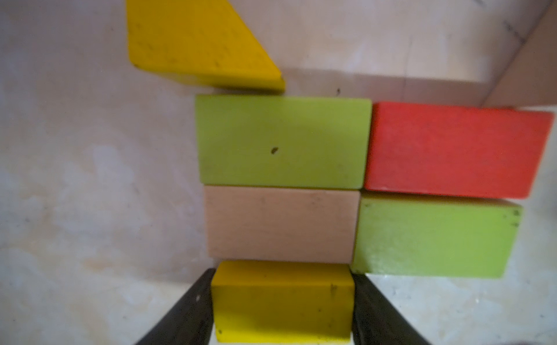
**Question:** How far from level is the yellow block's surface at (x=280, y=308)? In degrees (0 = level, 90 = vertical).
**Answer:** 2°.

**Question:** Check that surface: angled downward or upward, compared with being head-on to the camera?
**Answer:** Down.

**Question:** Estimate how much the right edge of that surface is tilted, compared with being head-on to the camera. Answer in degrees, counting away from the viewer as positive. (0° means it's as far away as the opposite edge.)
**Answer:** -2

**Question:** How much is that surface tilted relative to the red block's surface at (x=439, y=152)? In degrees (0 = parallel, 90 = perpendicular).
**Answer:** 2°.

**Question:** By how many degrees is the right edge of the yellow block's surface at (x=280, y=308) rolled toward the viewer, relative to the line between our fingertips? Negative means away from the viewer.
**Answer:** 1

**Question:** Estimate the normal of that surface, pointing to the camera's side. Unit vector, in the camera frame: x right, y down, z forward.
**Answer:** [-0.04, 0.22, -0.98]

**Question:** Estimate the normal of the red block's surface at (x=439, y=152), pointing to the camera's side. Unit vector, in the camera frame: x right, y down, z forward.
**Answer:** [-0.05, 0.26, -0.96]

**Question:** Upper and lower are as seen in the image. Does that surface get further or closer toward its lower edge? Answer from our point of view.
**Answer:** Further.

